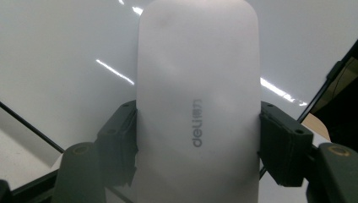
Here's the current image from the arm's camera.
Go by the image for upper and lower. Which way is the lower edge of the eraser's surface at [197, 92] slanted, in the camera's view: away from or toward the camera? Toward the camera.
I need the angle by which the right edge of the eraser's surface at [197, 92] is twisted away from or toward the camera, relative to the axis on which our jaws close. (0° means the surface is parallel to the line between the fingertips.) Toward the camera by 2 deg.
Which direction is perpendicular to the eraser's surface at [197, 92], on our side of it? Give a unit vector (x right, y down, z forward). x=-0.03, y=-0.10, z=-0.99
